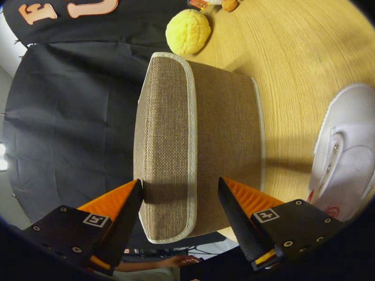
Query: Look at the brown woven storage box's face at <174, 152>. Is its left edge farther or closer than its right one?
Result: Closer.
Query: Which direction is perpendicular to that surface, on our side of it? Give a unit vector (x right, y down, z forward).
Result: (0.30, -0.06, -0.95)
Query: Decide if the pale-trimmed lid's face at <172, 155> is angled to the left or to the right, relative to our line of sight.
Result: Right.
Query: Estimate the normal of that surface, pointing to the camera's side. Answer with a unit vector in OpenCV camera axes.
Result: (0.29, -0.06, -0.95)
